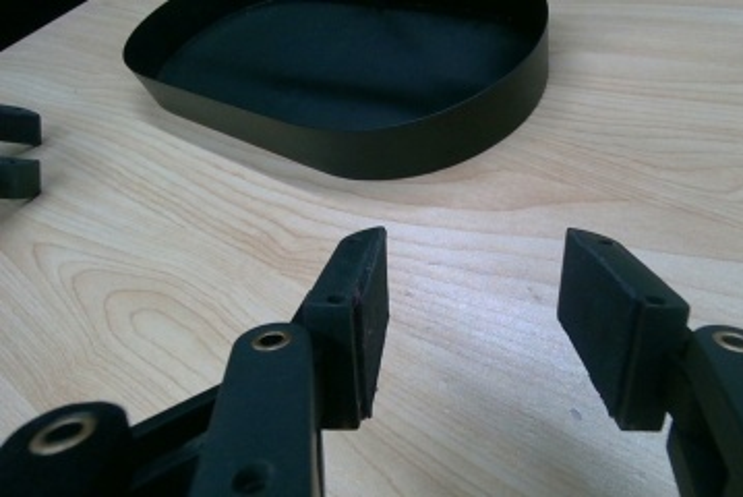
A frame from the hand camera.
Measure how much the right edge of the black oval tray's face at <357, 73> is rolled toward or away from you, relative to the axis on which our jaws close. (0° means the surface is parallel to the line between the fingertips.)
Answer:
12 degrees toward
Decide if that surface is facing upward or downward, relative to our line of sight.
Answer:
Up
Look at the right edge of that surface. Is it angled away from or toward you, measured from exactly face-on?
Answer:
Toward
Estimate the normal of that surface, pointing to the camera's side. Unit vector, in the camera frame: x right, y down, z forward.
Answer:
x=-0.32, y=-0.59, z=-0.75
